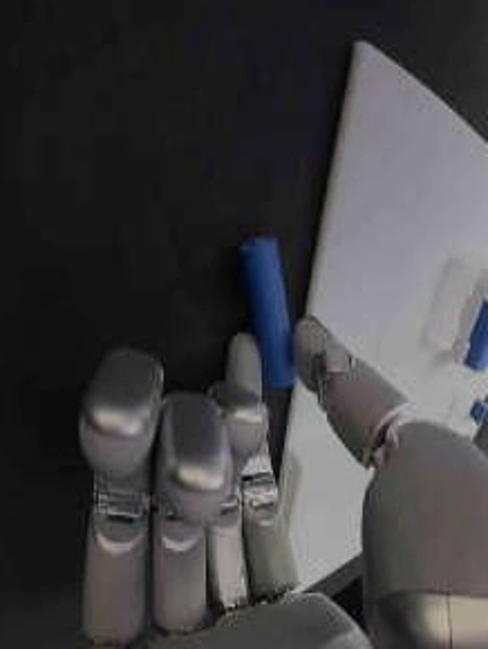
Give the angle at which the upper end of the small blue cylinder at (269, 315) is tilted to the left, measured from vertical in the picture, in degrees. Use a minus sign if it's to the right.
9
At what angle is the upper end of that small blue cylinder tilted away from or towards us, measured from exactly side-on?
26 degrees towards.
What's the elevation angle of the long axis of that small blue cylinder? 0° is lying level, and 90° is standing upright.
5 degrees.
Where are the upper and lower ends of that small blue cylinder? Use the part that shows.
(256, 237) and (282, 392)
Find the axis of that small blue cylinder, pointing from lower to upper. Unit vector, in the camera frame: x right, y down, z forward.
x=-0.23, y=-0.87, z=-0.43
